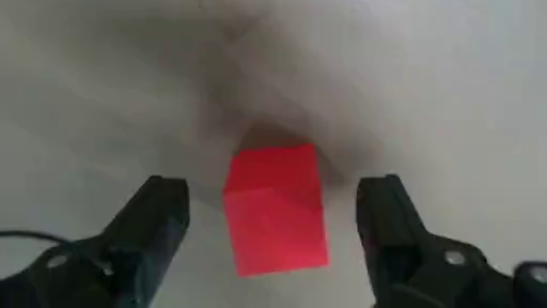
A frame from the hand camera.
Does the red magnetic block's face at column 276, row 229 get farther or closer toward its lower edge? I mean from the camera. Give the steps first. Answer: Normal (right, down, forward): x=-0.02, y=0.38, z=-0.92
Result: Farther.
